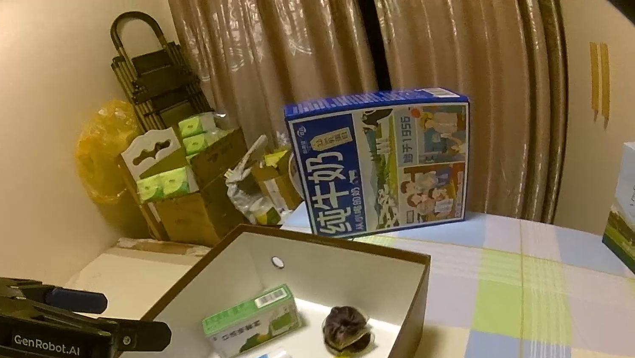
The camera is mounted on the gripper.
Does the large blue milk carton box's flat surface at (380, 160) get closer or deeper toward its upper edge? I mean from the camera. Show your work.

Normal (right, down, forward): x=0.08, y=0.39, z=-0.92
Result: closer

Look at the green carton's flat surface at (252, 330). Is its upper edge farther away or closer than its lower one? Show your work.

Normal (right, down, forward): x=0.43, y=0.27, z=-0.86
Result: closer

